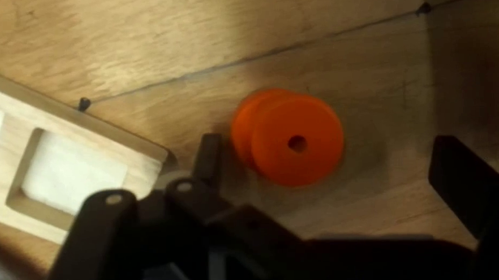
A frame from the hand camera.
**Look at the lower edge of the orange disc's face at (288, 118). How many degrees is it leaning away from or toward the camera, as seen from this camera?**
15° away from the camera.

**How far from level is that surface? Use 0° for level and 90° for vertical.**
3°.

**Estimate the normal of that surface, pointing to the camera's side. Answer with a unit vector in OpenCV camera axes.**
(0.06, 0.31, -0.95)

